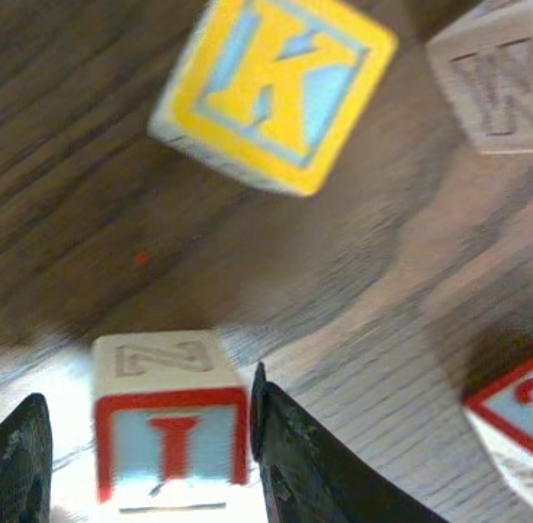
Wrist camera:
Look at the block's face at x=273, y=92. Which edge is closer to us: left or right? the left edge
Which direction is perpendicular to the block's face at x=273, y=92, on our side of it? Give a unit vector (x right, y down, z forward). (0.33, 0.19, -0.93)
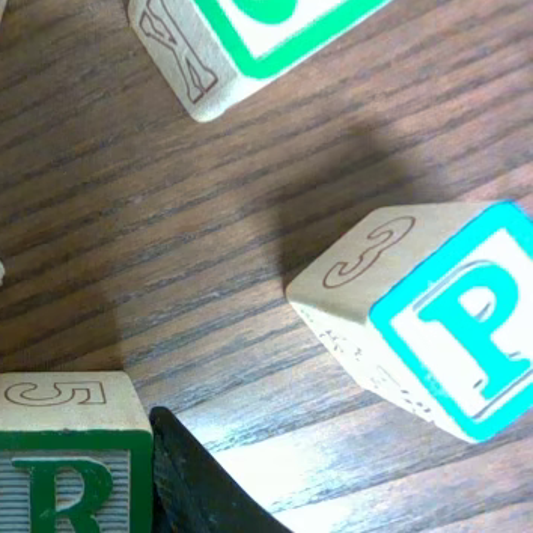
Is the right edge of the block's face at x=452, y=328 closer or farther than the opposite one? farther
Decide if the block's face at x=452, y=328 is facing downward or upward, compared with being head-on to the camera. downward
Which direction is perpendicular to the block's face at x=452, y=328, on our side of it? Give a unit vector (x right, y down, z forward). (0.36, 0.08, -0.93)
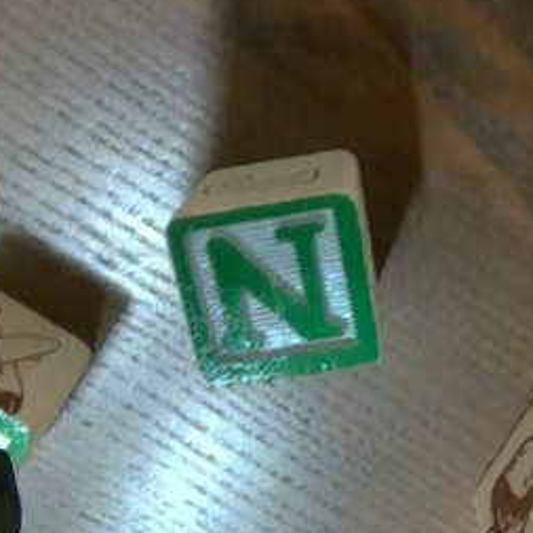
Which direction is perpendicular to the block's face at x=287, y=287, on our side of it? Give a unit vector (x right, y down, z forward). (-0.12, 0.35, -0.93)
